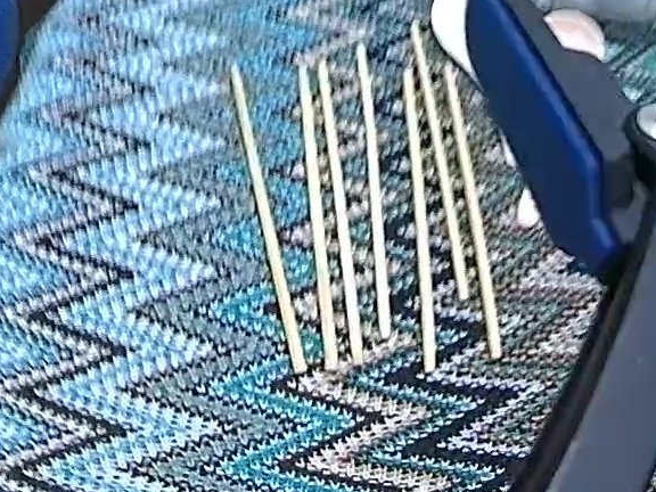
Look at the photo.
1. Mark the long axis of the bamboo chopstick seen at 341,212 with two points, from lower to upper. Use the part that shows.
358,362 and 322,59
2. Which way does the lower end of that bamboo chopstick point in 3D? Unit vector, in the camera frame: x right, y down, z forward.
(0.10, 0.90, -0.41)
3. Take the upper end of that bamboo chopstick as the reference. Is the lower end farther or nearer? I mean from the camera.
Nearer.
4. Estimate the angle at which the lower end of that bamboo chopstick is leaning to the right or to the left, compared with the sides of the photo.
7 deg right.
